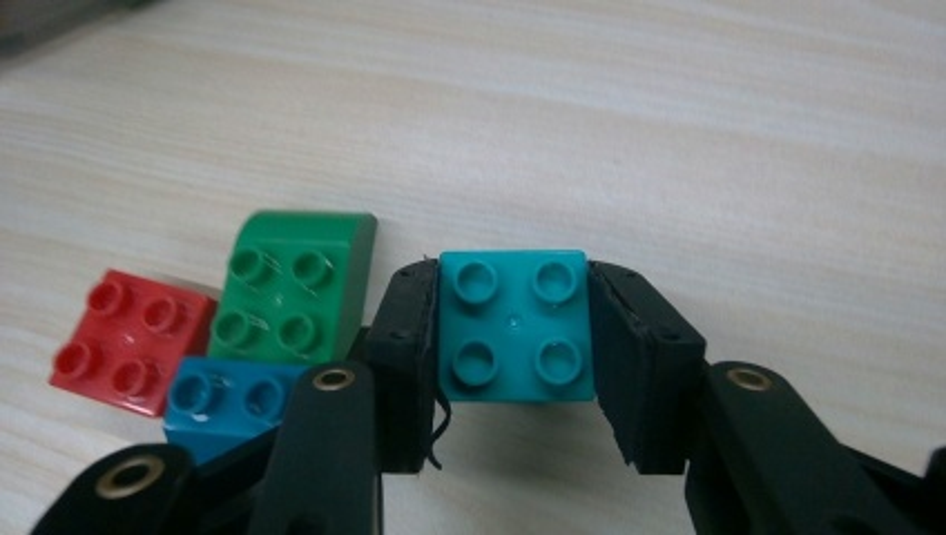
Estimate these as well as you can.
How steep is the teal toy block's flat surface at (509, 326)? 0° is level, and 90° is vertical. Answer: 5 degrees
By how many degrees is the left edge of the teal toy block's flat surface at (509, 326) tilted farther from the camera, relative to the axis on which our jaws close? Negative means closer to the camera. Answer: 2
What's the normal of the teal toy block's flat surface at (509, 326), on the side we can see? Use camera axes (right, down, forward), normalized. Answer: [-0.03, -0.25, -0.97]
